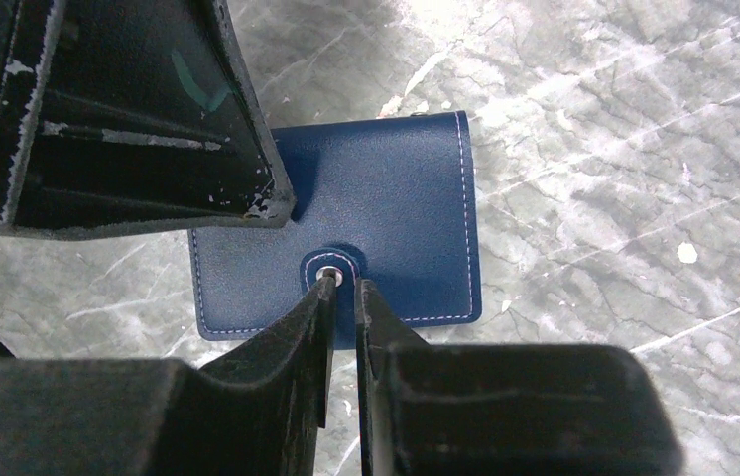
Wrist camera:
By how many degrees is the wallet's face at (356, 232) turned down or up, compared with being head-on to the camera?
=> 6 deg down
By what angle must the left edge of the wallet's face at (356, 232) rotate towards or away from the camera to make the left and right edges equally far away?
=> Turn it 6 deg towards the camera
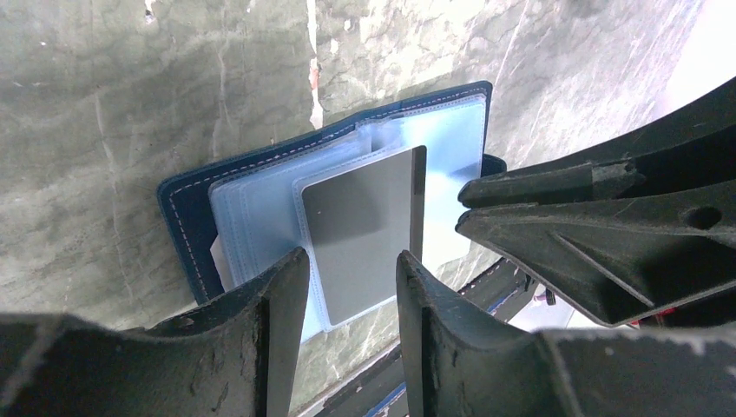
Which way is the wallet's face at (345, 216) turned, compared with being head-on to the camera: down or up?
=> Down
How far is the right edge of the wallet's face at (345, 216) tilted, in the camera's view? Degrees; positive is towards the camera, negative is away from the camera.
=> -37
